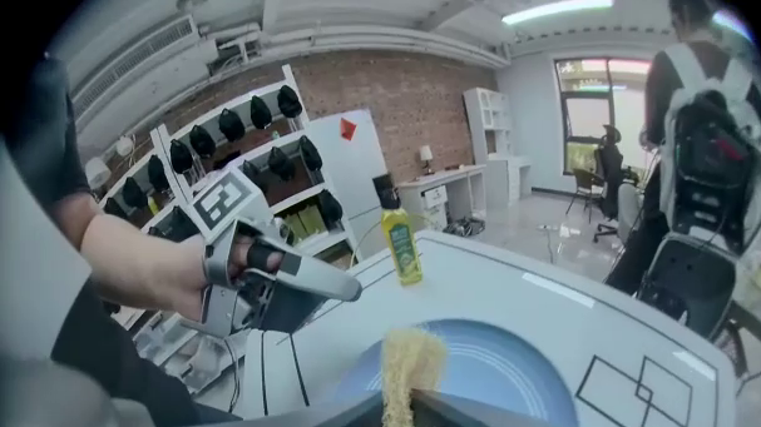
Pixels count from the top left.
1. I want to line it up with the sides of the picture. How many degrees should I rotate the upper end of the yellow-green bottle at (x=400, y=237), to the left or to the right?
turn it 17 degrees right
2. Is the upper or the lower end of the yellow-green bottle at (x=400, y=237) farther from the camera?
lower
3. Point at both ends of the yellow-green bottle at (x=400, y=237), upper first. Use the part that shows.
(x=385, y=190) and (x=414, y=283)
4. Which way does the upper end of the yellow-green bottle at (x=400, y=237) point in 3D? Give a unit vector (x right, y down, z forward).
x=-0.32, y=-0.94, z=-0.15
